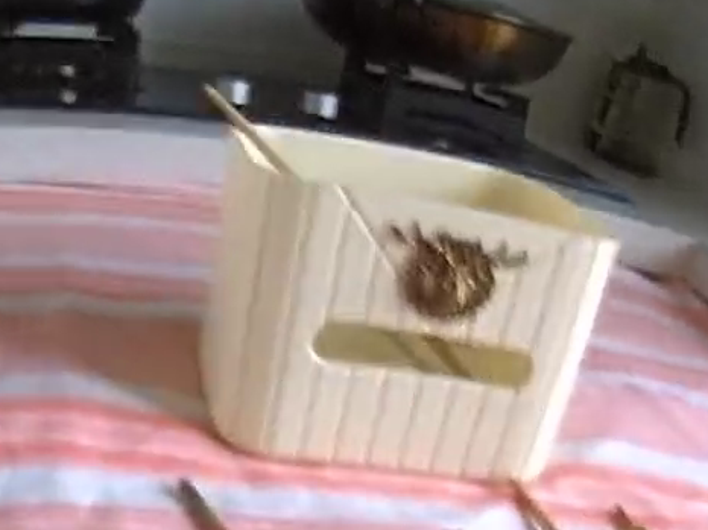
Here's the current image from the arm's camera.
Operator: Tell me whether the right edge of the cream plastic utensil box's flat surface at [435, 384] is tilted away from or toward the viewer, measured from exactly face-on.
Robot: Away.
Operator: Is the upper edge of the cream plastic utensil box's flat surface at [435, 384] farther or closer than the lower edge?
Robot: Closer.
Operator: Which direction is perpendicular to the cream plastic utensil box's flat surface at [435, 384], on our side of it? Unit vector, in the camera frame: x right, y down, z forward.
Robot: (0.18, 0.32, -0.93)
